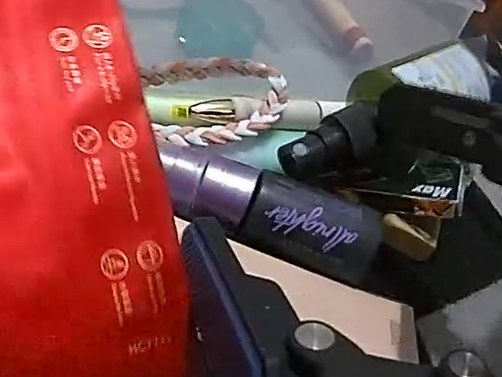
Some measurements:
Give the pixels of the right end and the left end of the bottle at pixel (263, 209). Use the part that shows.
(372, 260) and (153, 157)
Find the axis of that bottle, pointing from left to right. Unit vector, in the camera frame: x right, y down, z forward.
x=0.90, y=0.43, z=-0.02
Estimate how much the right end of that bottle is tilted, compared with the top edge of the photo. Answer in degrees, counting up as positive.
-25
